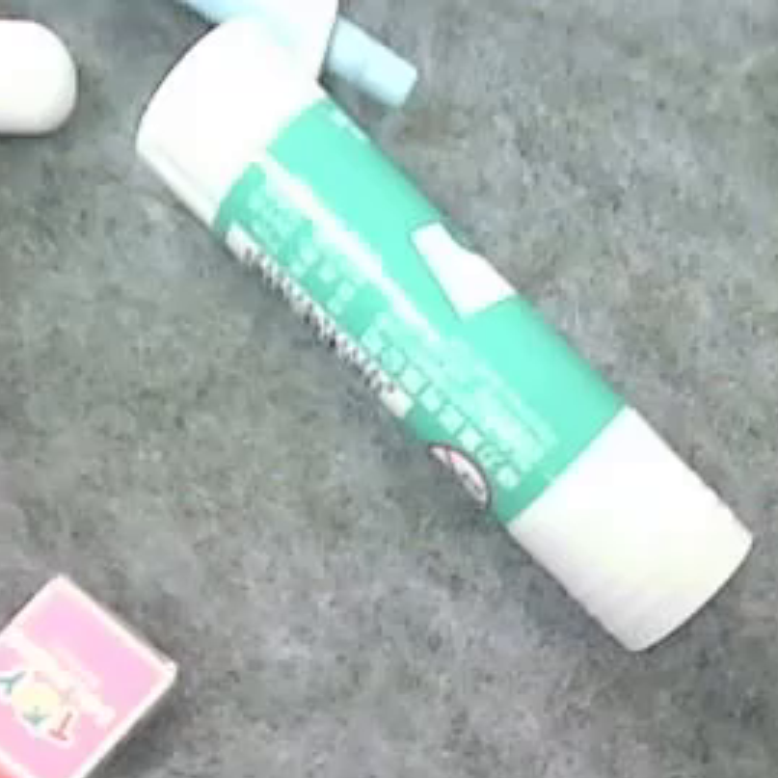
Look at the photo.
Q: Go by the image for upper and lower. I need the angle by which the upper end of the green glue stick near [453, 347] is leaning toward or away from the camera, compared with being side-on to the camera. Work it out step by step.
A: Ends: upper [177, 64]; lower [704, 604]
Axis, lower to upper (right, down, forward): (-0.71, -0.70, 0.08)
Result: 4 deg away from the camera.
